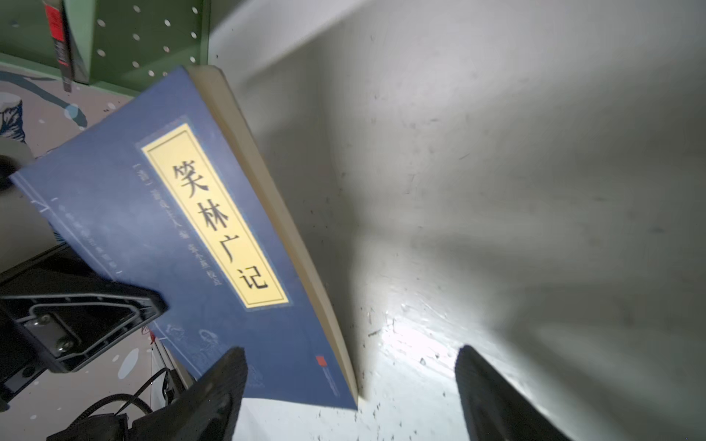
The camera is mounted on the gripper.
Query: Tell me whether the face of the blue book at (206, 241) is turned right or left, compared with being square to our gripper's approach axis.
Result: left
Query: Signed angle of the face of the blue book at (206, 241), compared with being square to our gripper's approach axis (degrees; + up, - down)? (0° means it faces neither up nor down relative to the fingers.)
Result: -1
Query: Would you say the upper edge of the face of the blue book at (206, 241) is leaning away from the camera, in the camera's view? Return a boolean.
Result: false
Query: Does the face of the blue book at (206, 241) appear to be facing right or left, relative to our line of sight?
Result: left
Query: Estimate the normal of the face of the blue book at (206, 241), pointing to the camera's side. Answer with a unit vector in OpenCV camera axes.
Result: x=-0.18, y=0.45, z=-0.87
